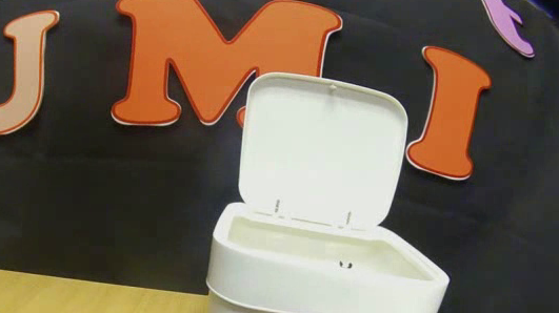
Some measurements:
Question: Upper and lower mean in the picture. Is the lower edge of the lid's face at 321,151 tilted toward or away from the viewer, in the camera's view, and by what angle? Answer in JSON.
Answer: {"direction": "away", "degrees": 2}

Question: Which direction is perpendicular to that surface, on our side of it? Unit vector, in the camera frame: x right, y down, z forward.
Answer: [0.01, 0.05, -1.00]

